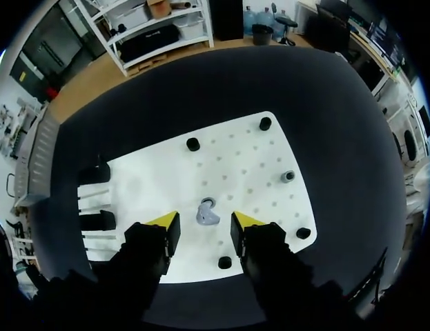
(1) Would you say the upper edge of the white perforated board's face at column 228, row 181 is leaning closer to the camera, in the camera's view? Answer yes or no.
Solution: no
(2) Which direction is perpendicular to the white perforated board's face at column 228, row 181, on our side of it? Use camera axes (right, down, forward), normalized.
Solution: [-0.08, -0.27, -0.96]
